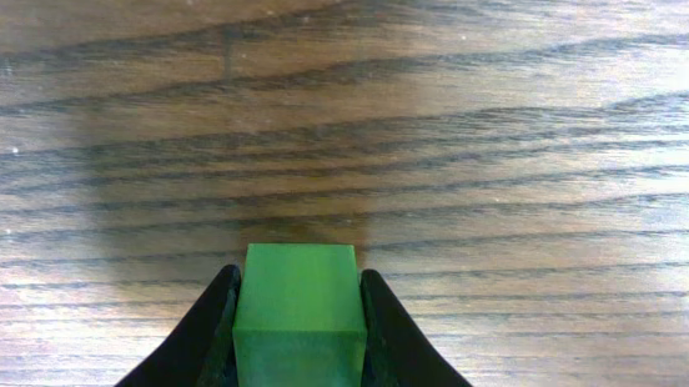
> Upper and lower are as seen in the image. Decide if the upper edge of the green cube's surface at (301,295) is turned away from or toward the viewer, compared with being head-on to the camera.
Away from the viewer
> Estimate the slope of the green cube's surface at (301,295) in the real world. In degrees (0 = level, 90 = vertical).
83°
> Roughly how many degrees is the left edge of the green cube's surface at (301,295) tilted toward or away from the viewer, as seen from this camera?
Toward the viewer by 1°
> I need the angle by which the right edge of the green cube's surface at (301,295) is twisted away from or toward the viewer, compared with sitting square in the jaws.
Toward the viewer by 1°
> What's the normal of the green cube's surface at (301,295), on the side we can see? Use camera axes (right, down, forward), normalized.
(0.08, -0.79, -0.60)
